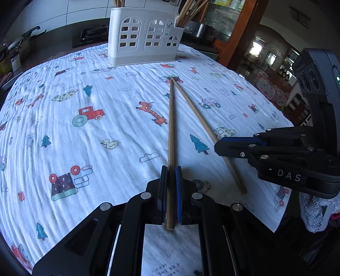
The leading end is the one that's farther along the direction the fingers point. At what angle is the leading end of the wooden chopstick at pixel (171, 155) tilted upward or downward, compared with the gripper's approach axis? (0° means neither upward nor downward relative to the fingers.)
up by 38°
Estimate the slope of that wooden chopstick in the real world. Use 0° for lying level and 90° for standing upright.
2°
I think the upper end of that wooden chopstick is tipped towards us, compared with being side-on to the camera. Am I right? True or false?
false
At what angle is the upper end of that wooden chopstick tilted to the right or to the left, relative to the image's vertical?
0°
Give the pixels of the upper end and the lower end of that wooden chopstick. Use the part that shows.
(171, 79) and (171, 229)
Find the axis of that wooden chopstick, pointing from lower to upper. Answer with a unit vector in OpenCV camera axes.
(0.01, -0.80, 0.59)
